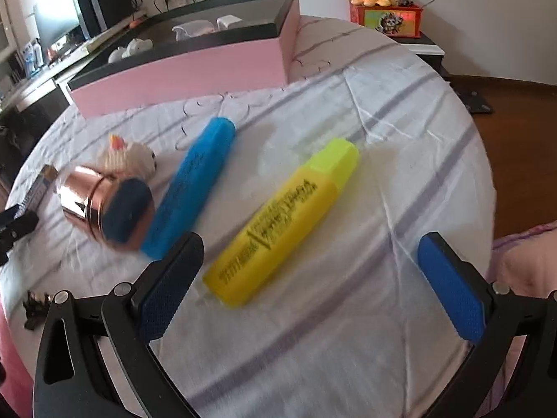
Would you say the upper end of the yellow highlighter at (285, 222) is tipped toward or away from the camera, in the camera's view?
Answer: Away from the camera.
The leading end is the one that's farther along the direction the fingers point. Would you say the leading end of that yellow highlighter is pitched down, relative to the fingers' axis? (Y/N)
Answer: N
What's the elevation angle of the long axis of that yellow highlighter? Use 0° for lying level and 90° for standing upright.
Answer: 4°.
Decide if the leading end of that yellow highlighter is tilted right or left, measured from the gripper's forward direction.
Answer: Right.
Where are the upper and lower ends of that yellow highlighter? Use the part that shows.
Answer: (351, 142) and (218, 299)
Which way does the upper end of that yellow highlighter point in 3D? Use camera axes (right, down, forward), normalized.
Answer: (0.64, -0.73, 0.25)
